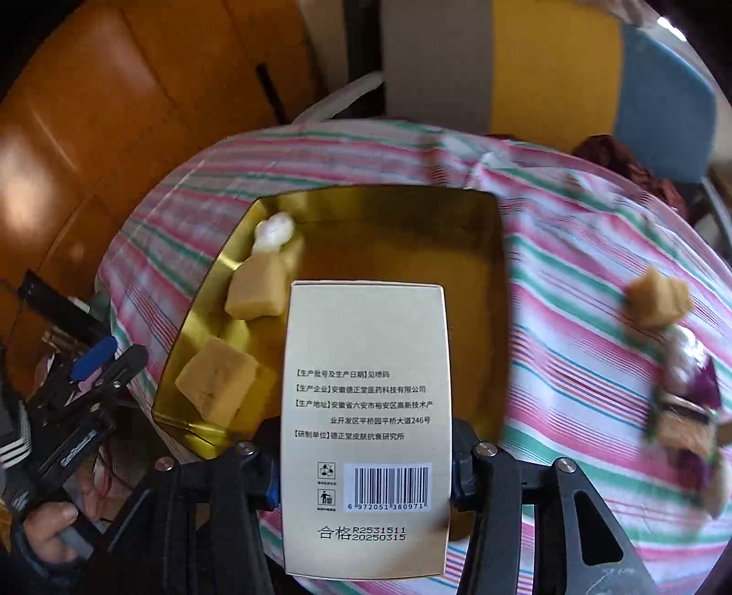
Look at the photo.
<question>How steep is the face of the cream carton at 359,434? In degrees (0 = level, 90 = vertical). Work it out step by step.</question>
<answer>Normal (right, down, forward): x=0.01, y=-0.44, z=-0.90
Up: x=-0.21, y=-0.51, z=-0.83
Result: 14 degrees</answer>
